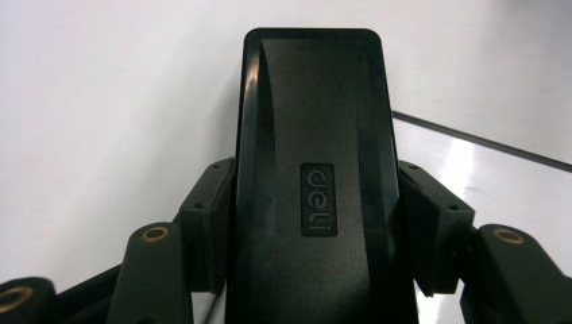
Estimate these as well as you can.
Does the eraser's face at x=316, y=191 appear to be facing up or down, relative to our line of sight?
up
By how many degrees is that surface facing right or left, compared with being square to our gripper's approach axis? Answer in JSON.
{"direction": "right", "degrees": 3}
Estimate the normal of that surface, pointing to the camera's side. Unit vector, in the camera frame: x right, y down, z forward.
[0.04, -0.35, -0.94]
